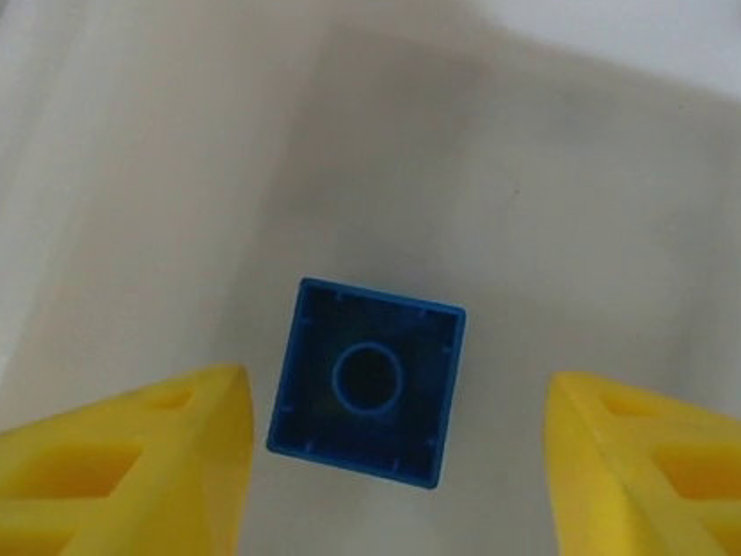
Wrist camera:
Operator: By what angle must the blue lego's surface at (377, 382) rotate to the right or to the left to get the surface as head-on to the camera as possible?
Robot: Turn it right by 7°.
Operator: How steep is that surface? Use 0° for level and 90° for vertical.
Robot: 4°.
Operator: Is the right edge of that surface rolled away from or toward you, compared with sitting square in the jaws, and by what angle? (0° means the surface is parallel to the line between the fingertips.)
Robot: Toward by 5°.
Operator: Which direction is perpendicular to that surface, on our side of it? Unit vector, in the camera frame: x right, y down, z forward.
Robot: (-0.14, -0.05, -0.99)
